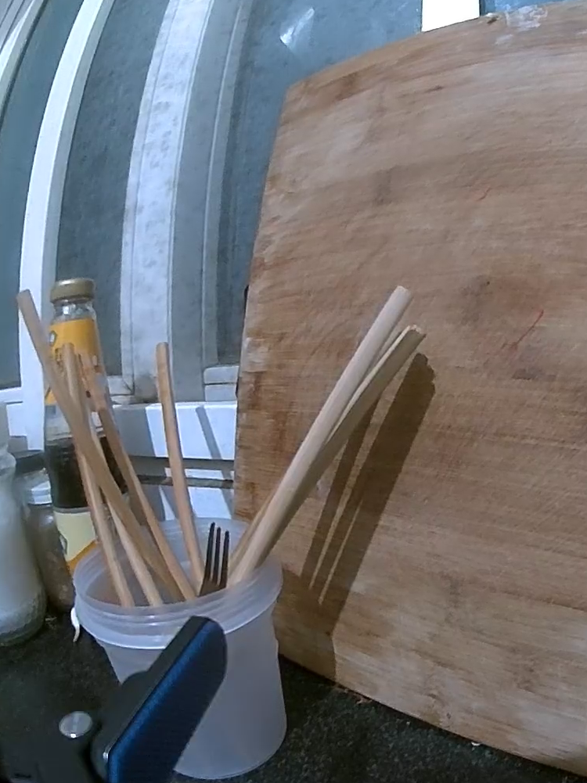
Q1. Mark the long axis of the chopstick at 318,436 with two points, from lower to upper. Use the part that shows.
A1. 237,587 and 408,290

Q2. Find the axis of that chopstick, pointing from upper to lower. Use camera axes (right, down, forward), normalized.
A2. [-0.50, 0.86, 0.10]

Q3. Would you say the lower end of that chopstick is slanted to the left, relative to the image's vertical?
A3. yes

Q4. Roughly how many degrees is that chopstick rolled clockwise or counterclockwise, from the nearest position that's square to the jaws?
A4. 32° CW

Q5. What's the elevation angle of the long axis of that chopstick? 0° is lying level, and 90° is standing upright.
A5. 57°

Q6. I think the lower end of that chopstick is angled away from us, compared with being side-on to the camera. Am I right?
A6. yes

